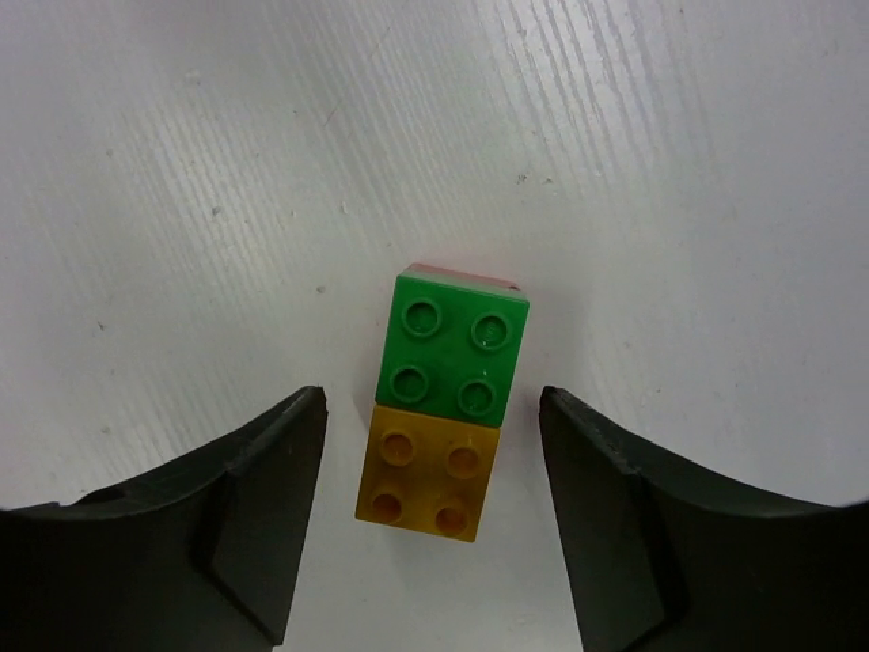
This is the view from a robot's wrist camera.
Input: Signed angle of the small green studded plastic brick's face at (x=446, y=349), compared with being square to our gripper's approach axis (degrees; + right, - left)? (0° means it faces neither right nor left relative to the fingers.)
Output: 0
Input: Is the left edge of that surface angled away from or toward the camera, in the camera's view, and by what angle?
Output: toward the camera by 1°
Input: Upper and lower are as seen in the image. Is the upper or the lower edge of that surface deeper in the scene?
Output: the lower edge
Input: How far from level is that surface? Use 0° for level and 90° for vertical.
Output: 5°
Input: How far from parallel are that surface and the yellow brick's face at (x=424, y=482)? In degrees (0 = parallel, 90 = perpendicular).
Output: 11°
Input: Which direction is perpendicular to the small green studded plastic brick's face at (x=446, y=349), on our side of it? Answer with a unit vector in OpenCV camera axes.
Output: x=-0.01, y=0.11, z=-0.99
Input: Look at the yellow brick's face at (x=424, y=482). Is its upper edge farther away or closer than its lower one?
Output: closer
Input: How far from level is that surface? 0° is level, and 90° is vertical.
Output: 6°
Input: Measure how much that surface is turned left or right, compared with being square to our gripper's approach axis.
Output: left by 6°
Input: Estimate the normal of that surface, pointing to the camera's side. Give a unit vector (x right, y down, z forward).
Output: x=-0.10, y=0.28, z=-0.95
